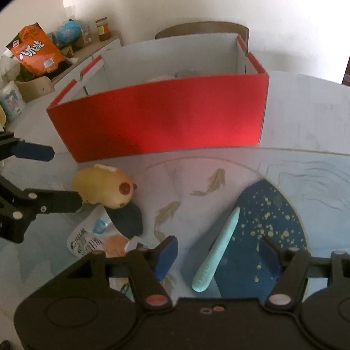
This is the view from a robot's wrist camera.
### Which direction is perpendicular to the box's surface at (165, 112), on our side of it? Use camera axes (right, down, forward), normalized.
x=-0.04, y=0.80, z=-0.60

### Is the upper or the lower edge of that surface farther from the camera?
Lower.

